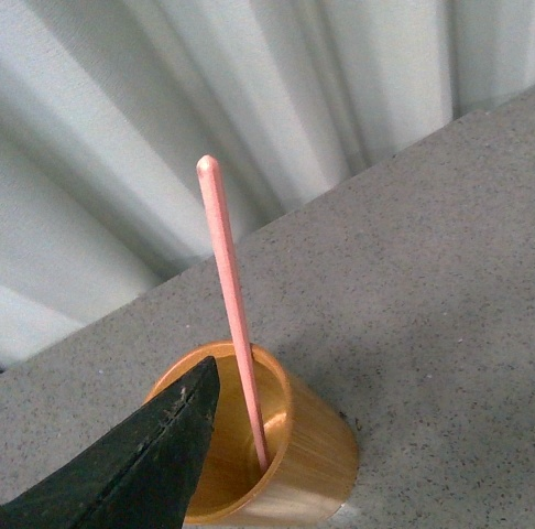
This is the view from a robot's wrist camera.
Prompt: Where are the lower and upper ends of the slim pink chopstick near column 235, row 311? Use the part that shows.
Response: column 266, row 471 and column 206, row 155

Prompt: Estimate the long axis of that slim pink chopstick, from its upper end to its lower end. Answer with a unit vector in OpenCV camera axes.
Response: x=0.12, y=0.88, z=0.46

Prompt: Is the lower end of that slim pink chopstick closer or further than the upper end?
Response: Further.

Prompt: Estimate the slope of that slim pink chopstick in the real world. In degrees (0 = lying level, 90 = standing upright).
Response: 59°.

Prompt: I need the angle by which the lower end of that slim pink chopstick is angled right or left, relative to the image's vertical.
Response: Right by 11°.

